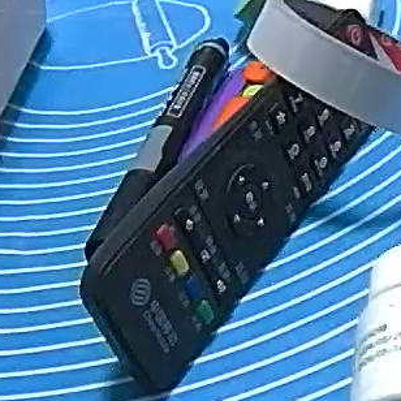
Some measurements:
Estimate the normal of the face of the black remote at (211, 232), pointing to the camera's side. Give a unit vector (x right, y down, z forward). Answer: [0.73, 0.02, -0.68]
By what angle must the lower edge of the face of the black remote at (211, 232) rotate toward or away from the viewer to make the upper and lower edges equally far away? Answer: turn it 3° toward the viewer
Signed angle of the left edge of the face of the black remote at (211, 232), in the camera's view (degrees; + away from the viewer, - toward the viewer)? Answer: -48
